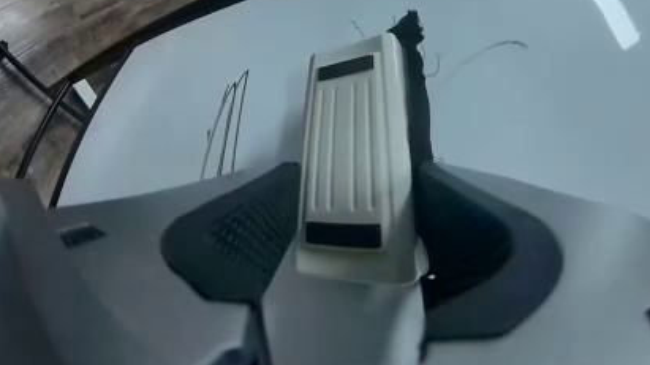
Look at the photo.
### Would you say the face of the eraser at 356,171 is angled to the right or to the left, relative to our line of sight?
left

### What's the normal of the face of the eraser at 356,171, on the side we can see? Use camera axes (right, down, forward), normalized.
x=-0.45, y=-0.09, z=-0.89

